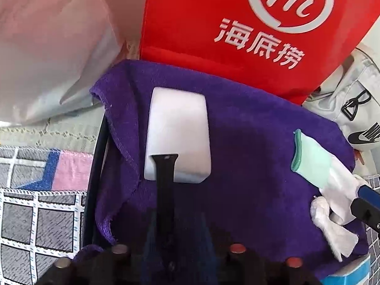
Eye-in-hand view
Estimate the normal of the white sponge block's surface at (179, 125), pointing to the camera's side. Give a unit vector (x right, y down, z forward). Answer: (0.28, -0.47, -0.84)
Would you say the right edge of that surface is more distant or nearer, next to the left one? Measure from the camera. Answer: more distant
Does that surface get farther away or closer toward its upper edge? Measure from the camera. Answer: farther away
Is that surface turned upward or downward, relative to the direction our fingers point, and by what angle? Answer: 37° up
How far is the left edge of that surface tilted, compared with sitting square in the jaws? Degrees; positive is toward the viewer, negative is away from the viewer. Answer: 12
